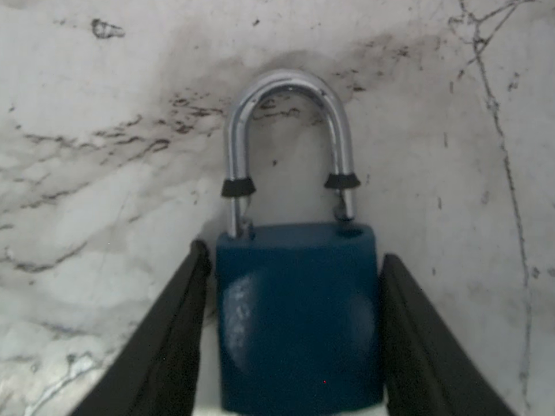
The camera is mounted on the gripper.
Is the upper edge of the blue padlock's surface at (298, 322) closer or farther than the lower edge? Closer.
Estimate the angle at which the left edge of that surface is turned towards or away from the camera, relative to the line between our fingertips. Towards by 1 deg.
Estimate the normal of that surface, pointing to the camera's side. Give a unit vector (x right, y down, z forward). [-0.03, 0.23, -0.97]
